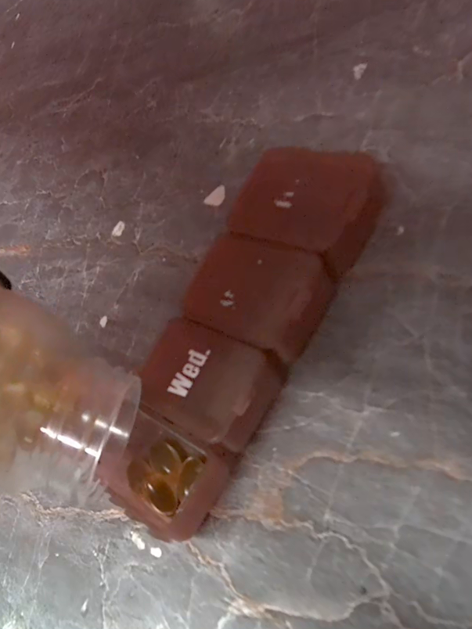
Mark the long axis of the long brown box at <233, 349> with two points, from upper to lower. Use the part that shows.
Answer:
<341, 142> and <140, 527>
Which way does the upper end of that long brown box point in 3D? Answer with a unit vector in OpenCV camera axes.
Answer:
(0.46, -0.85, 0.25)
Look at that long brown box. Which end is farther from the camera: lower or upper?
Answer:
The upper end.
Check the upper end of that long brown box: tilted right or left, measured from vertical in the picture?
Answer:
Right.
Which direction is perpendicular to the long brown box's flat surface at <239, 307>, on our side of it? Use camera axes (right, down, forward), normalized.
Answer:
(-0.41, -0.46, -0.79)
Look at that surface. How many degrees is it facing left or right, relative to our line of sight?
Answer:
27° left.
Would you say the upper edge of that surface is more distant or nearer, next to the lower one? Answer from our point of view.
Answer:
More distant.
